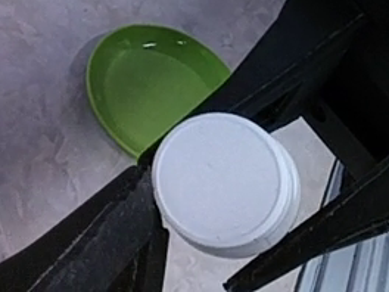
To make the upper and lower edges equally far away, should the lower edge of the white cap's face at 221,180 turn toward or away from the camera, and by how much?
turn it away from the camera by 11°

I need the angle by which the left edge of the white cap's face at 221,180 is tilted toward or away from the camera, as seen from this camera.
away by 3°

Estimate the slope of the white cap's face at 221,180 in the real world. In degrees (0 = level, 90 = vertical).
34°

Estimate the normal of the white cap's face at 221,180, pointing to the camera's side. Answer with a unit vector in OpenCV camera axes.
(-0.10, -0.25, -0.96)

